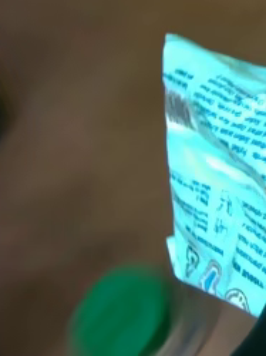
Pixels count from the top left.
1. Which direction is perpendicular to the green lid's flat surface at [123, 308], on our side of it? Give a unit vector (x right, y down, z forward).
[-0.55, -0.35, -0.76]
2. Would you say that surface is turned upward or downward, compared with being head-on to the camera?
upward
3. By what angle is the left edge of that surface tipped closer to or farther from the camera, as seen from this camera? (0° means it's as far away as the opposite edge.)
farther from the camera by 34°
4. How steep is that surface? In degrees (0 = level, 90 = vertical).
1°
